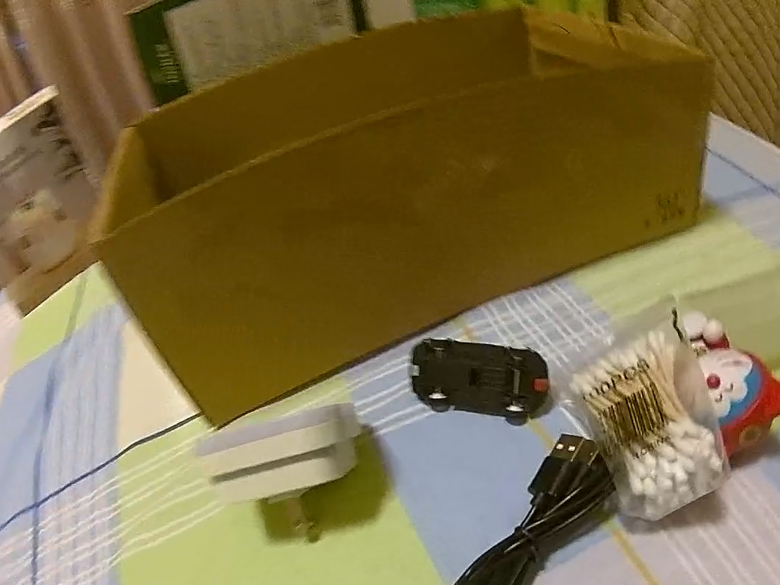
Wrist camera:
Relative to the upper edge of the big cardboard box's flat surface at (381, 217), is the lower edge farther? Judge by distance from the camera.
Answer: Yes.
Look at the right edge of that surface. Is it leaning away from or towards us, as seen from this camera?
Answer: Away.
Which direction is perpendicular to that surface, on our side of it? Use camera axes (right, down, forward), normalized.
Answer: x=0.36, y=0.52, z=-0.77
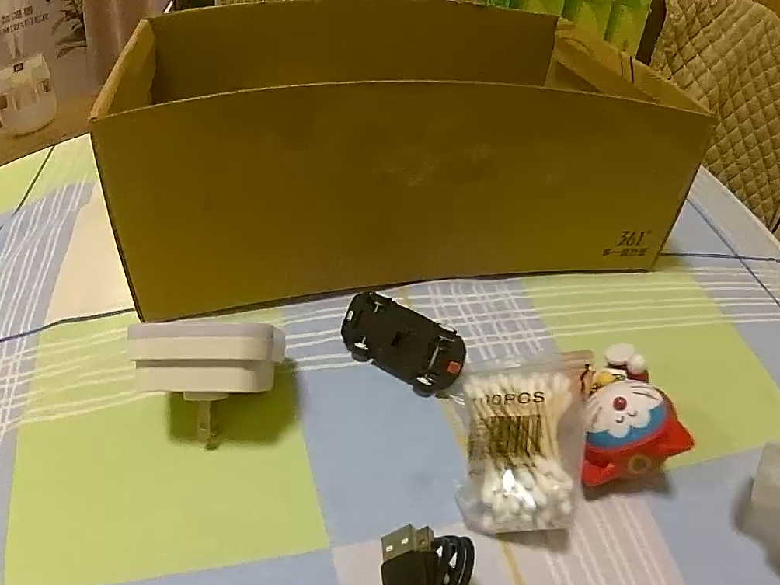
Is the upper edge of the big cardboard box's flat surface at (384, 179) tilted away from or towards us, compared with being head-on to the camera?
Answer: Towards.
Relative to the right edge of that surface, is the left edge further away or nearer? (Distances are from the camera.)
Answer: Nearer.
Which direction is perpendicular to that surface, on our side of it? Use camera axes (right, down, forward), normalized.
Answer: x=0.25, y=0.65, z=-0.72
